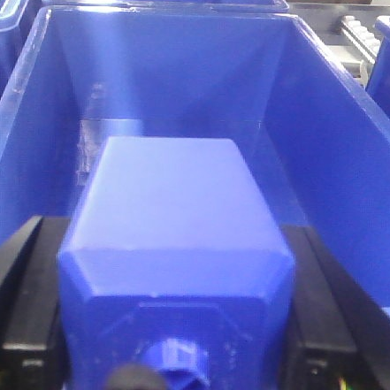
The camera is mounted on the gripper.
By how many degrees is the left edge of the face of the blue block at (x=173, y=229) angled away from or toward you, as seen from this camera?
Toward by 6°
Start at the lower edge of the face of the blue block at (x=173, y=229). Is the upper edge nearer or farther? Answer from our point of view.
Farther
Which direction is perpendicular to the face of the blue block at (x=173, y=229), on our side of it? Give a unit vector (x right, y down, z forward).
x=0.08, y=-0.85, z=-0.53
